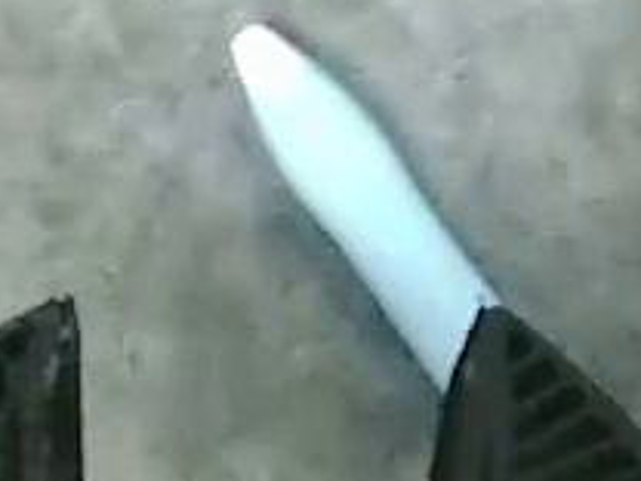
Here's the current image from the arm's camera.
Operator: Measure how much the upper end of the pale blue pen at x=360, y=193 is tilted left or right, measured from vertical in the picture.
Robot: 36 degrees left
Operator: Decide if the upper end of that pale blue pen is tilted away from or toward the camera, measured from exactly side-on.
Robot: toward
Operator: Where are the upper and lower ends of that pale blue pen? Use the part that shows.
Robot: x=240, y=31 and x=484, y=361
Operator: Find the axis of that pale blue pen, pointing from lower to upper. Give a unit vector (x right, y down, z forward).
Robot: [-0.56, -0.75, -0.35]
